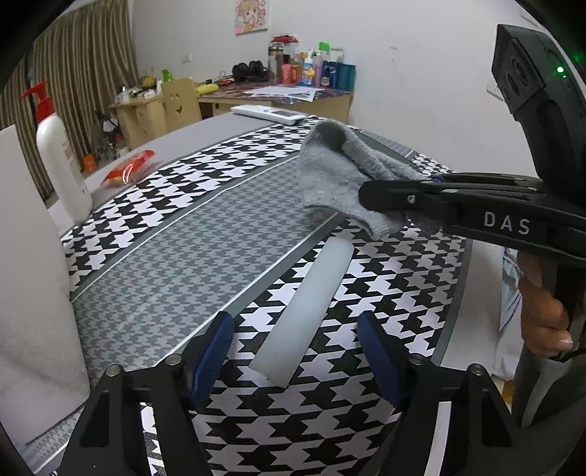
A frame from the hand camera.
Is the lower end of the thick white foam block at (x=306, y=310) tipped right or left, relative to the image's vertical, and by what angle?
29 degrees left
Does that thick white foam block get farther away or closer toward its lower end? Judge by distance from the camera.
closer
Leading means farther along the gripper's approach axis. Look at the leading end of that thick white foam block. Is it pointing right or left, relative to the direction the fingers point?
right
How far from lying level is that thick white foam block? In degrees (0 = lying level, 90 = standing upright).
0 degrees
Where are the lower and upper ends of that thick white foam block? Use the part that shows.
(x=267, y=380) and (x=344, y=239)
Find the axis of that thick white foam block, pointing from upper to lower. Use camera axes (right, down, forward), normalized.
x=-0.46, y=0.62, z=-0.63
